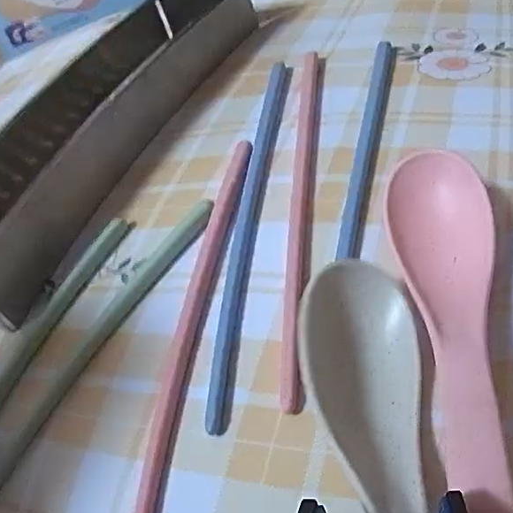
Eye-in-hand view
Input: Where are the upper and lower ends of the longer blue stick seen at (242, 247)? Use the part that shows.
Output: (284, 63) and (213, 434)
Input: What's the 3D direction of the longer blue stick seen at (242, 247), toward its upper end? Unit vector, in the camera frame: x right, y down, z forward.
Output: x=0.11, y=-0.74, z=0.66
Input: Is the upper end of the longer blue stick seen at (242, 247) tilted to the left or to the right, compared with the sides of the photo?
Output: To the right
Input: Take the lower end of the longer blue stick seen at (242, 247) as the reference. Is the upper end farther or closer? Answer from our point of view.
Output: Farther
